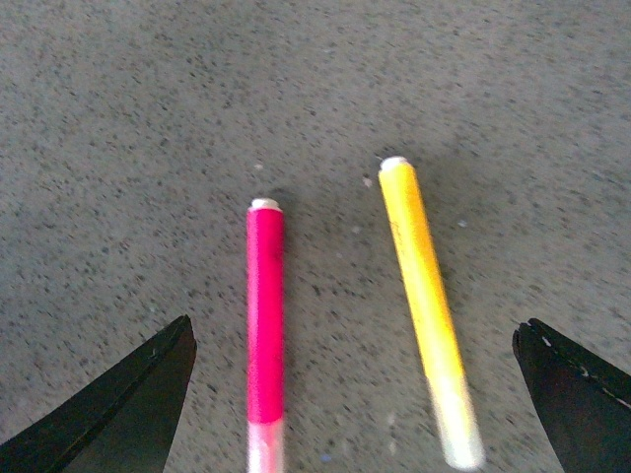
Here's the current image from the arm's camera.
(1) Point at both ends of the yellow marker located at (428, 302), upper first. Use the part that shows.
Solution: (392, 157) and (468, 470)
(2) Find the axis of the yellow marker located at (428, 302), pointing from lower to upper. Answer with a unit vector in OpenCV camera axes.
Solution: x=-0.20, y=-0.96, z=0.18
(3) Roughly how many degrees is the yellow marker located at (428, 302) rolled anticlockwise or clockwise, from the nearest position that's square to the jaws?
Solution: Anticlockwise by 16 degrees
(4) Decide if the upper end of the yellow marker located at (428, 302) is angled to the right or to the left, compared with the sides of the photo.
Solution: To the left
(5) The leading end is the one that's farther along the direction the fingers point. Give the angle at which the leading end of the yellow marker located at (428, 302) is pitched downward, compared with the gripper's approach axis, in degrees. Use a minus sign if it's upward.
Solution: -50
